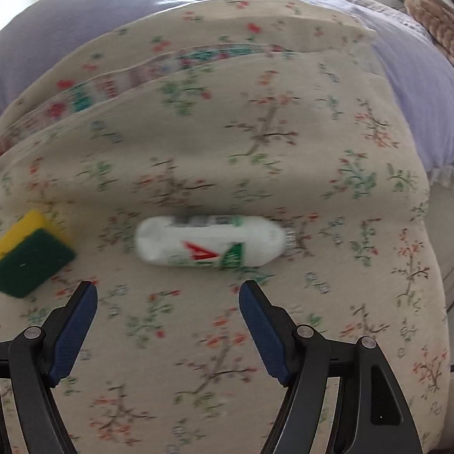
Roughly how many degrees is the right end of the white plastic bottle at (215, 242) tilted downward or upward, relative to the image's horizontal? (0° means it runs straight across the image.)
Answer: 2 degrees down
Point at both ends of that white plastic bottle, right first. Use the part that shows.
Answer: (296, 244) and (135, 239)
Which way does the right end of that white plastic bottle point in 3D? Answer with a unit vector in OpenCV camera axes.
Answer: [1.00, 0.02, 0.01]
